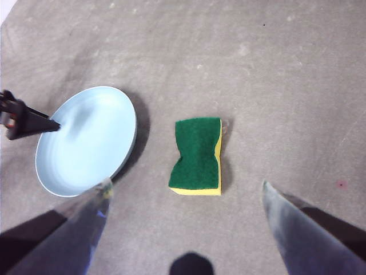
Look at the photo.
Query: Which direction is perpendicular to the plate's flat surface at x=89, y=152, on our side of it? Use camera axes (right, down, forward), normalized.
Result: (-0.34, -0.39, -0.85)
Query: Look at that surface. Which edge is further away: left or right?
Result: The left edge.
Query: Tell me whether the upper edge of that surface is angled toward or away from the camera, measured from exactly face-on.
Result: Away.
